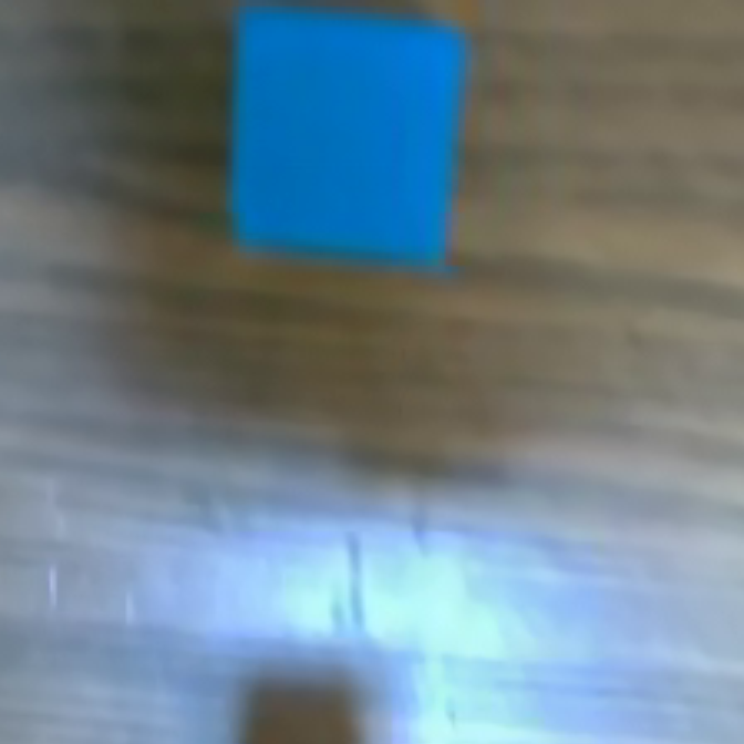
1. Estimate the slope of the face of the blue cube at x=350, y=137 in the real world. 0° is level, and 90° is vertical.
3 deg
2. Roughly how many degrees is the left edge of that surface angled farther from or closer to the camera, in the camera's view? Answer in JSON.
{"direction": "farther", "degrees": 3}
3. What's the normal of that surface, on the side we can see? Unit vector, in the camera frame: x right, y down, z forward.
x=-0.04, y=0.11, z=-0.99
